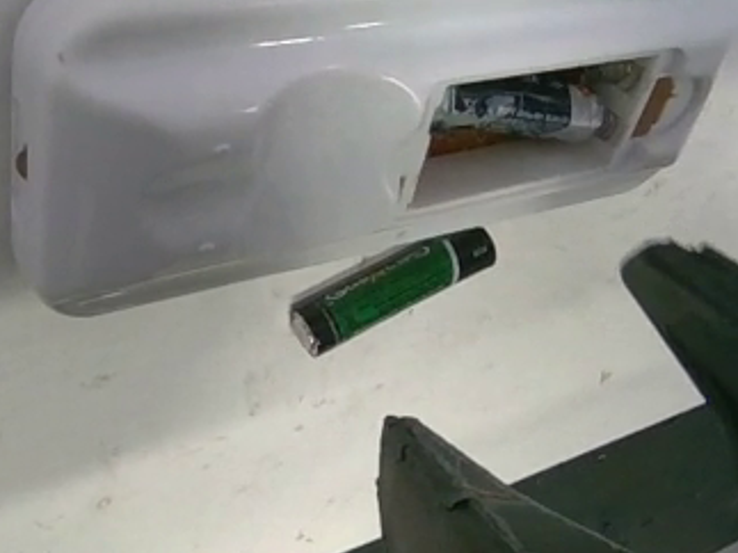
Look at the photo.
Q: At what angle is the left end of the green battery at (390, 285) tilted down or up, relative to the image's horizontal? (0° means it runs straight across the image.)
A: 26° down
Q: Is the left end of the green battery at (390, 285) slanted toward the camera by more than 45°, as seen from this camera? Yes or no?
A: no
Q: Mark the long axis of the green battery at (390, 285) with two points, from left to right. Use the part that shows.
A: (294, 332) and (490, 236)
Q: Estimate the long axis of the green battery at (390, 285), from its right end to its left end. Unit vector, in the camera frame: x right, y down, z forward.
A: (-0.85, 0.41, -0.32)
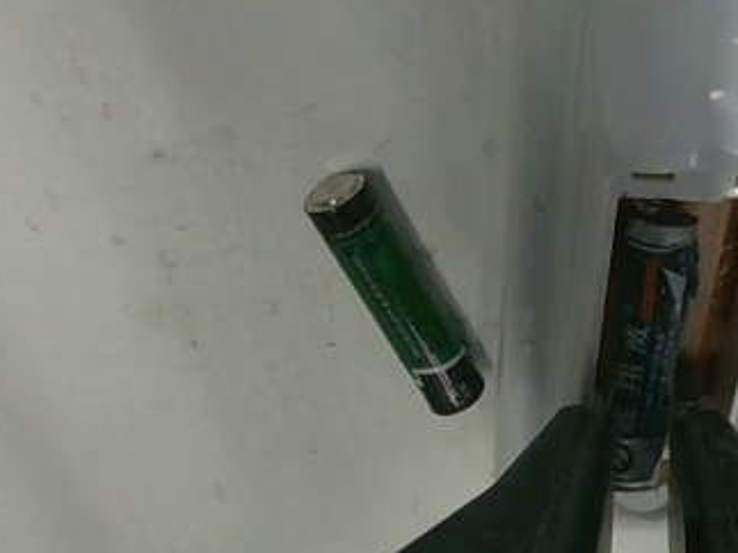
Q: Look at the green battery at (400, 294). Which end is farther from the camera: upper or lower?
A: the lower end
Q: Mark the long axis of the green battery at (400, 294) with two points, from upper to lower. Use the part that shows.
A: (328, 178) and (470, 406)
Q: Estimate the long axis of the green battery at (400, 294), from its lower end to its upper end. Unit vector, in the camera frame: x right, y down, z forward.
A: (-0.46, -0.75, -0.47)
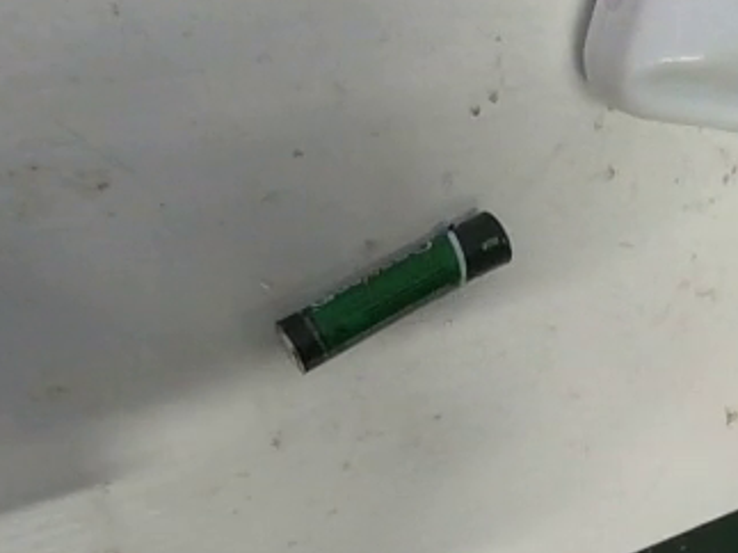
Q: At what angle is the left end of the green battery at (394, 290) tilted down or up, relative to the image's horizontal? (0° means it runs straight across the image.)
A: 30° down
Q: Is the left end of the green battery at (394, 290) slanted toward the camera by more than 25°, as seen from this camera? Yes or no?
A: no
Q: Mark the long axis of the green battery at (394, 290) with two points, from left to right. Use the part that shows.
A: (287, 351) and (502, 228)
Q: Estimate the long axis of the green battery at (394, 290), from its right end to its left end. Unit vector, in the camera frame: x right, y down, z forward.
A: (-0.84, 0.48, -0.25)
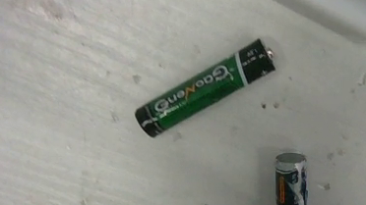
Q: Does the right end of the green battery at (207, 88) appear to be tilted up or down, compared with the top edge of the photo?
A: up
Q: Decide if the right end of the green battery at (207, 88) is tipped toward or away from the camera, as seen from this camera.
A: toward the camera
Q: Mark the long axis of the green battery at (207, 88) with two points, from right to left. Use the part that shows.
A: (272, 52) and (140, 125)
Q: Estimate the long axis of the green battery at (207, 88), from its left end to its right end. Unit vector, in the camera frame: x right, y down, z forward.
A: (0.83, -0.48, -0.27)
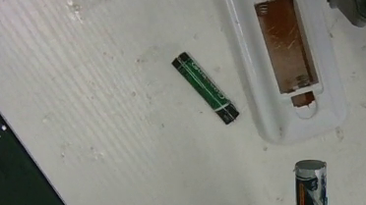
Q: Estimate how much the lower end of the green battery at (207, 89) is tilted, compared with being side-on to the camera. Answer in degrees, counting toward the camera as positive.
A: -5
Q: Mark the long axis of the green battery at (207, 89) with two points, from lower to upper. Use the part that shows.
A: (234, 120) and (177, 56)
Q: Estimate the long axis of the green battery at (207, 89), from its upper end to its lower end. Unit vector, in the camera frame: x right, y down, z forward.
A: (0.67, 0.74, 0.07)
